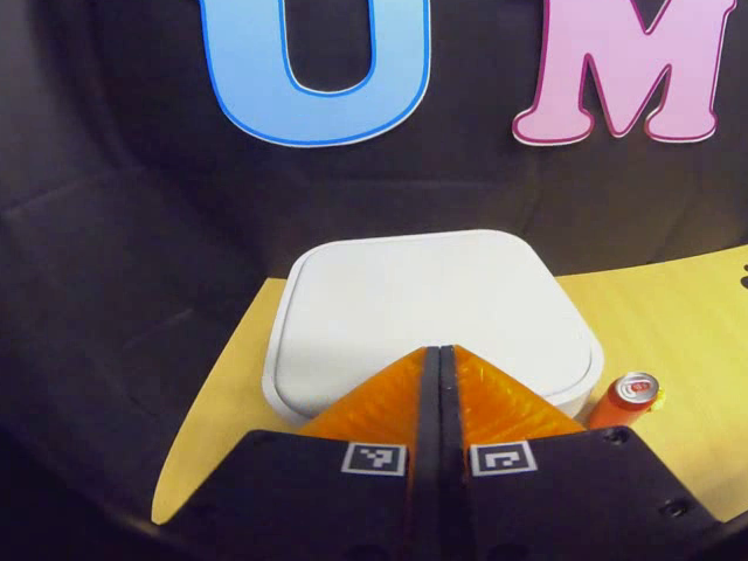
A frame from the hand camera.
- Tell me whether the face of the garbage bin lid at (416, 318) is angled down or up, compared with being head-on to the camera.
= up
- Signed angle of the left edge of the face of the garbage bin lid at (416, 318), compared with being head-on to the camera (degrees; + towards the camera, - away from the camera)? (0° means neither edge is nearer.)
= -5
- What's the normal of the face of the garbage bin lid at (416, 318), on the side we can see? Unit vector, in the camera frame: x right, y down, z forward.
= [-0.12, -0.79, -0.61]
